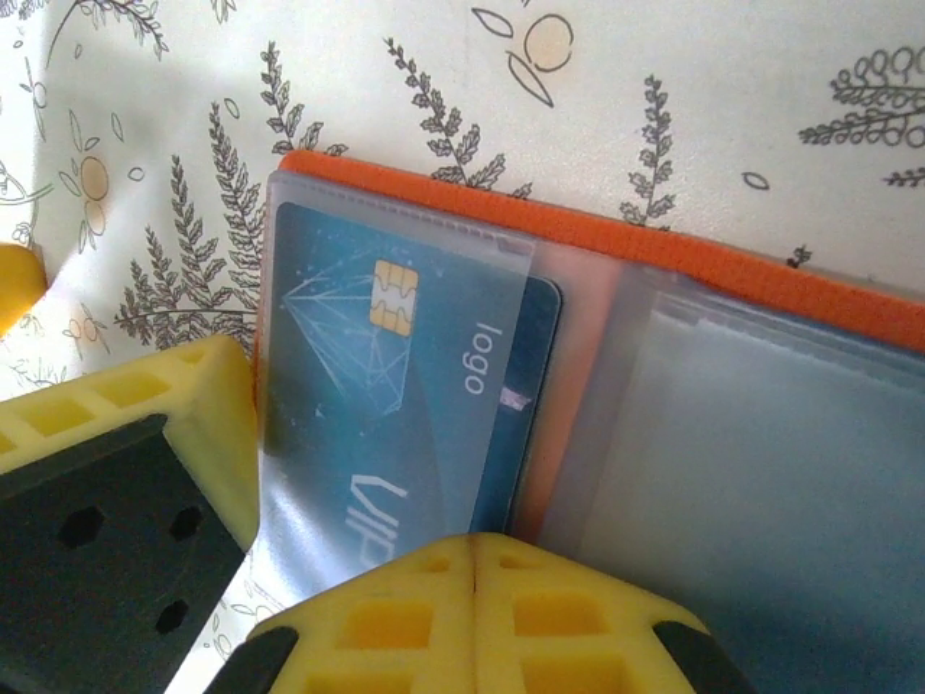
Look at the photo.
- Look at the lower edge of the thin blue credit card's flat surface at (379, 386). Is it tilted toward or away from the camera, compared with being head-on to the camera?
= Away from the camera
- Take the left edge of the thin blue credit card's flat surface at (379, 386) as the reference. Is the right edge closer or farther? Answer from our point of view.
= Closer
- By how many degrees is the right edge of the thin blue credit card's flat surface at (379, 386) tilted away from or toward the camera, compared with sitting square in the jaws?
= 31 degrees toward the camera
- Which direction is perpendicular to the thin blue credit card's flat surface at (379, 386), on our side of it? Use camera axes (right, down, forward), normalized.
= x=-0.52, y=0.20, z=-0.83
